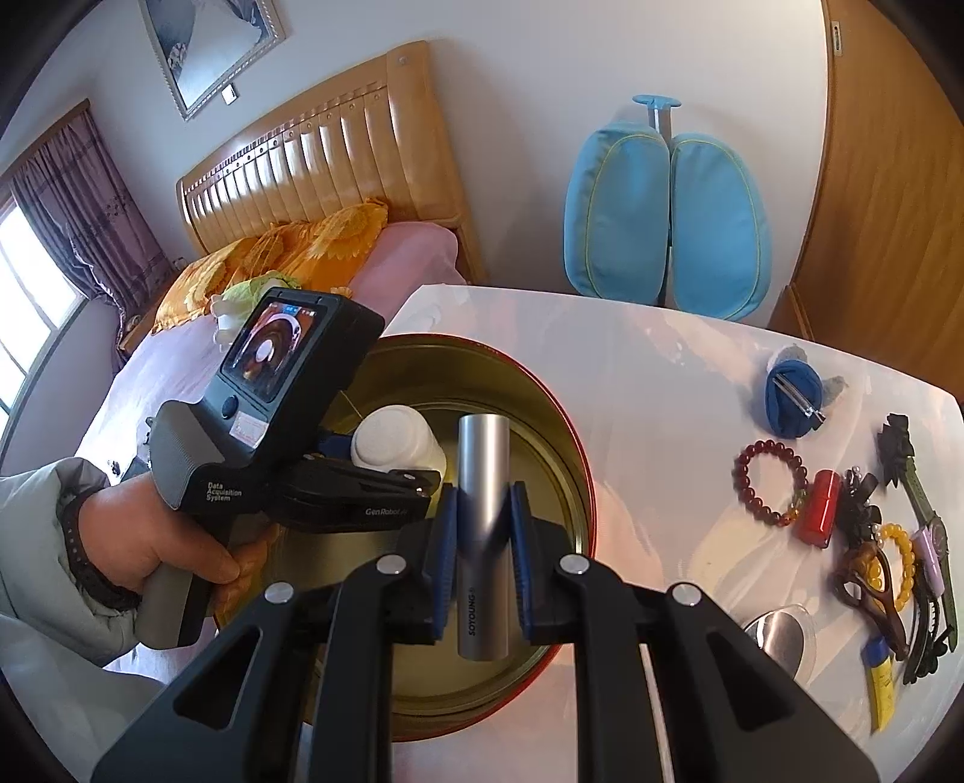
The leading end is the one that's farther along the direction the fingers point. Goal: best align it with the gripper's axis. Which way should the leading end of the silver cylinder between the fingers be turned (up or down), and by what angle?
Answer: turn it down by 59 degrees
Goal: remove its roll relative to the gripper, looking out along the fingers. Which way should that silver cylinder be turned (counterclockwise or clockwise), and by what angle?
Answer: turn it clockwise by 1 degree
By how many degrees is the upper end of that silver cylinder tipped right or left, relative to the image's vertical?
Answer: left by 1 degree
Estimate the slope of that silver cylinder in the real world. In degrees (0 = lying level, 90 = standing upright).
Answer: 19 degrees
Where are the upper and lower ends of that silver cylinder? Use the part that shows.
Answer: (484, 414) and (486, 660)
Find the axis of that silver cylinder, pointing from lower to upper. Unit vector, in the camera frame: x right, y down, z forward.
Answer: (-0.01, -0.95, 0.31)
